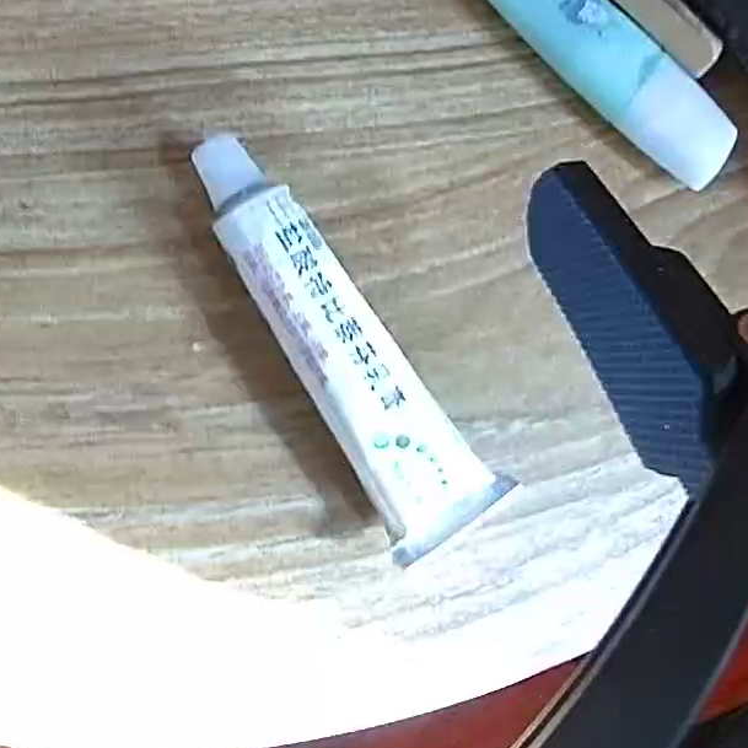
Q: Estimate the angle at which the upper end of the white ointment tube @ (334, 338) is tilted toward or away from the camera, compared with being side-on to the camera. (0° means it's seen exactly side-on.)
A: 2° toward
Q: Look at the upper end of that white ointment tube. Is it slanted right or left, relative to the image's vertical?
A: left
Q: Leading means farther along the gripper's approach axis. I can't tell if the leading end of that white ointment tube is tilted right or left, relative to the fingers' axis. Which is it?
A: left
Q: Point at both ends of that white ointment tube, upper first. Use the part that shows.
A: (208, 138) and (464, 530)
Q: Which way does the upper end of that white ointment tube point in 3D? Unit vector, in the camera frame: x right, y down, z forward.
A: (-0.54, -0.84, -0.09)
